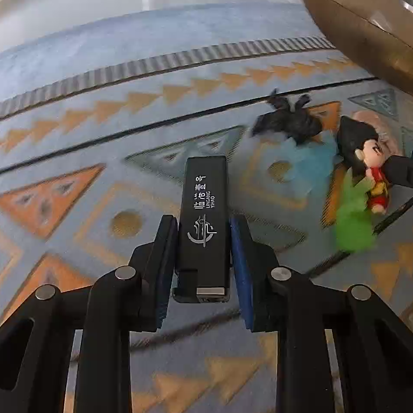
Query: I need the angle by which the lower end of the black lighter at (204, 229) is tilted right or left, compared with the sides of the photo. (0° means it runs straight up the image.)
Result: Left by 4 degrees
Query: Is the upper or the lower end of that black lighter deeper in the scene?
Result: The upper end
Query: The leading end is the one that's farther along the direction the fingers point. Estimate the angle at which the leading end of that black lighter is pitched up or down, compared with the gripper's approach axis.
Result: Up by 28 degrees
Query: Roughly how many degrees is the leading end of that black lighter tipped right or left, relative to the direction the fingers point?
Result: Right by 4 degrees
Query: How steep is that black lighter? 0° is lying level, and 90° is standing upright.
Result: 10 degrees
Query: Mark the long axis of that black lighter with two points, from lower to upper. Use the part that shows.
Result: (199, 303) and (209, 154)
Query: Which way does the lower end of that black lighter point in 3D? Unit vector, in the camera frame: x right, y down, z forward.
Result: (-0.05, 0.81, -0.59)
